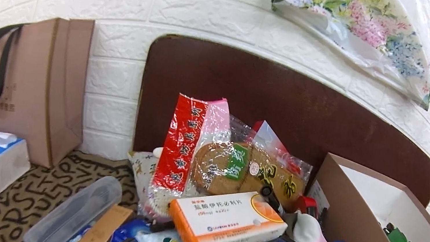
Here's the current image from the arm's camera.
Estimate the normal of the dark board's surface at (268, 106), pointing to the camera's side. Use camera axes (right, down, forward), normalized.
[-0.02, 0.21, -0.98]

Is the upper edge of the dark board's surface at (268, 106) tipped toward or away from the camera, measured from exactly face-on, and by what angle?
8 deg toward the camera

